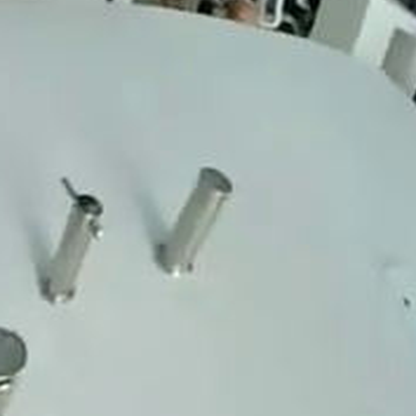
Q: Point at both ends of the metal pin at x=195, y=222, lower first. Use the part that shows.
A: x=168, y=272 and x=219, y=171
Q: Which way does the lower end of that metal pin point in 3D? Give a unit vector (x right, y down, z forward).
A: x=-0.42, y=0.73, z=0.54
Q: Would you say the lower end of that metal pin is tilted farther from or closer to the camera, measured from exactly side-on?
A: Farther.
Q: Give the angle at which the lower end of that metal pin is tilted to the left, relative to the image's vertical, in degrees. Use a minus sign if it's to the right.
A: 27
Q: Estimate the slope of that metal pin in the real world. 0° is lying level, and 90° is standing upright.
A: 89°.
